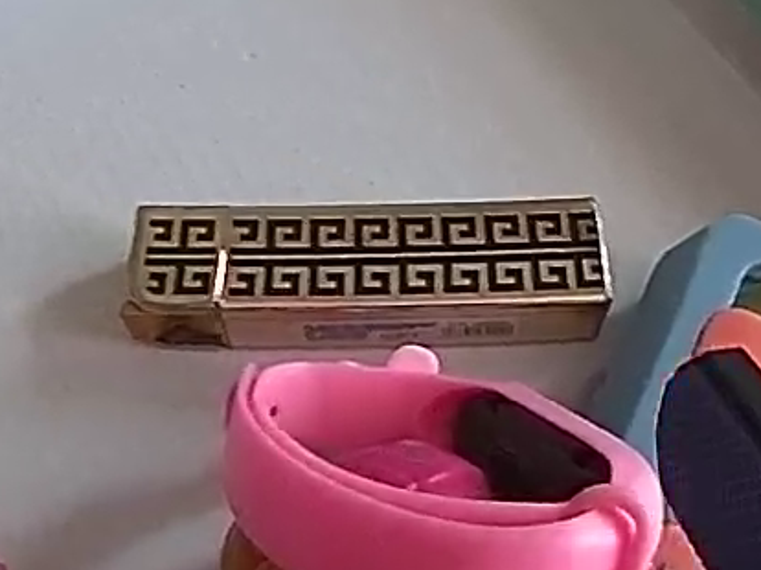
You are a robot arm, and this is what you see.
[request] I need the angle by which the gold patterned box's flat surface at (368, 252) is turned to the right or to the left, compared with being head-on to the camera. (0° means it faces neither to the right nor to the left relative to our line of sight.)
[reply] 0 degrees
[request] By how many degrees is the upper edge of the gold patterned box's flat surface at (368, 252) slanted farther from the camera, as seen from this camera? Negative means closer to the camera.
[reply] 27
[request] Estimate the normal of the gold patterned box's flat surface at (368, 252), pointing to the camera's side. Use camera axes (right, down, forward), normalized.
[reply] (0.01, -0.43, -0.90)
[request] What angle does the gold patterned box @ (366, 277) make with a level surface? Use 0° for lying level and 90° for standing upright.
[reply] 0 degrees
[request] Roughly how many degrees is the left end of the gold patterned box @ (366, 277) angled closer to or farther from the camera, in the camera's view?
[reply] 0 degrees
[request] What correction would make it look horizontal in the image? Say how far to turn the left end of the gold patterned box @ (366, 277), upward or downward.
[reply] turn it up by 2 degrees
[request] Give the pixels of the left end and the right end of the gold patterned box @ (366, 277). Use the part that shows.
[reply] (122, 281) and (609, 265)
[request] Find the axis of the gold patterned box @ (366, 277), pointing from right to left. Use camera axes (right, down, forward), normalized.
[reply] (-1.00, 0.03, -0.02)
